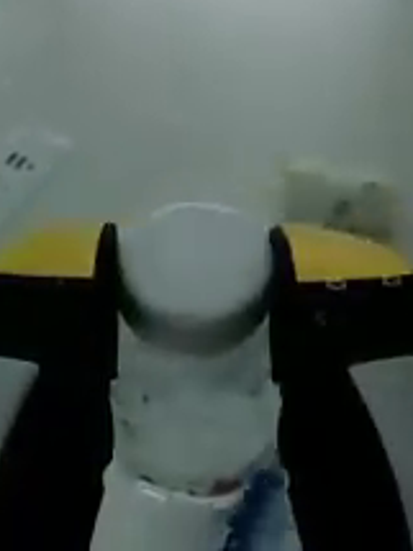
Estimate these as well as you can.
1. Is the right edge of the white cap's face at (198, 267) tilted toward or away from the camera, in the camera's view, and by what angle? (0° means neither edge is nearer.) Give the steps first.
Normal (right, down, forward): (-0.01, -0.52, -0.86)
Result: 1° toward the camera.
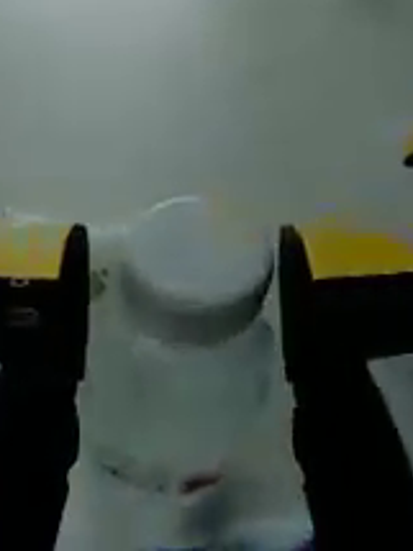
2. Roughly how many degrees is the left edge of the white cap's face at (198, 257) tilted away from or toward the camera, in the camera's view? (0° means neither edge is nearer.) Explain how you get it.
Normal (right, down, forward): (0.01, -0.66, -0.75)
Result: 0°.
